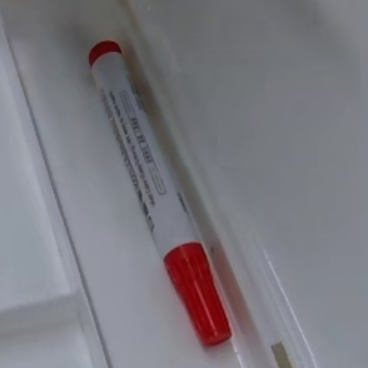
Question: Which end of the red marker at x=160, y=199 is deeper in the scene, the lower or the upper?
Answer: The upper end.

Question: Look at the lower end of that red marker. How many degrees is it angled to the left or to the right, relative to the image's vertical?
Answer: 22 degrees to the right.

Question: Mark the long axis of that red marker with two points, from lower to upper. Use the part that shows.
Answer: x=218, y=344 and x=98, y=44

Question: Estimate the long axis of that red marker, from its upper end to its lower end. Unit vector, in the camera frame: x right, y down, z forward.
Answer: x=0.35, y=0.79, z=-0.51

